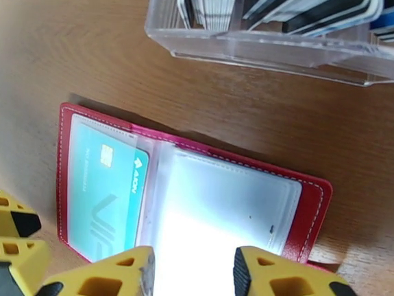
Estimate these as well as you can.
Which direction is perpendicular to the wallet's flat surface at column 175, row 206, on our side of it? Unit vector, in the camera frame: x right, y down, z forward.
(-0.40, 0.16, -0.90)
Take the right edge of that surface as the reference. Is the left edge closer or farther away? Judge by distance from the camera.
farther away
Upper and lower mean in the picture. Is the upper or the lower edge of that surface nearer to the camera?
upper
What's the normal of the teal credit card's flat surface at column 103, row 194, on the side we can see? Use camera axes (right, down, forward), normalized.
(-0.43, 0.15, -0.89)
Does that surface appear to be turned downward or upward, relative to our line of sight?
down
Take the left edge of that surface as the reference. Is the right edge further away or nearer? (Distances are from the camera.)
nearer
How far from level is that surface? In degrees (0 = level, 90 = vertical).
1°
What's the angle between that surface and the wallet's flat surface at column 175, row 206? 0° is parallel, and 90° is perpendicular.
2°
